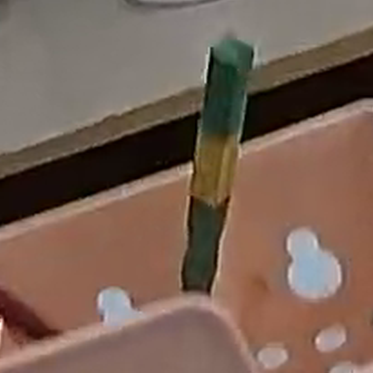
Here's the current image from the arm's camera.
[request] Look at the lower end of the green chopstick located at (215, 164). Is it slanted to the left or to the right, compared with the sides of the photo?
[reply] to the left
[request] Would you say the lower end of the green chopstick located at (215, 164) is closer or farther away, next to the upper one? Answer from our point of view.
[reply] farther away
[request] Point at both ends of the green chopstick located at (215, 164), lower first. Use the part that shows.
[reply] (195, 292) and (234, 37)
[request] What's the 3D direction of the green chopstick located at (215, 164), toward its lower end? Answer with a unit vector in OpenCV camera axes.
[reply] x=-0.09, y=0.72, z=0.69
